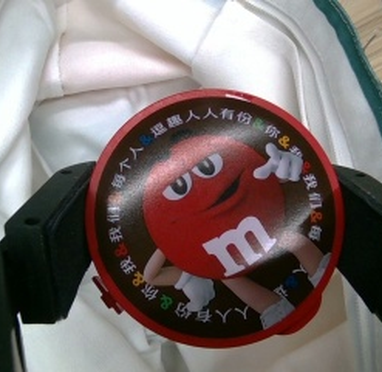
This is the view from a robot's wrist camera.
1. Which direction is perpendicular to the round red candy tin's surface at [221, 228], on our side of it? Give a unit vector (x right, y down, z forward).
(0.01, -0.12, -0.99)
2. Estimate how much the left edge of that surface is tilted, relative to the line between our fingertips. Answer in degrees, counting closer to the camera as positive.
0
